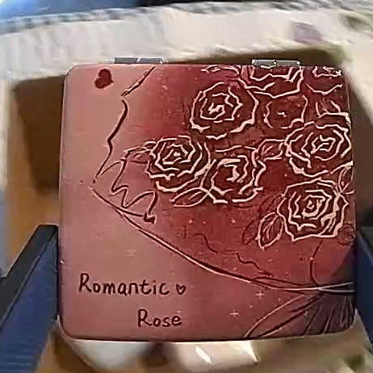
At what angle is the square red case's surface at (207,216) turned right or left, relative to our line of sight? 4° right
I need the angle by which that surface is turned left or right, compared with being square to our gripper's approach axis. 4° right
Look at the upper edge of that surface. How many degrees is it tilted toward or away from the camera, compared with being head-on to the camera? 4° away
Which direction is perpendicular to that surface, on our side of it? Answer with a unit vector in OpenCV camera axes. x=0.03, y=-0.14, z=-0.99
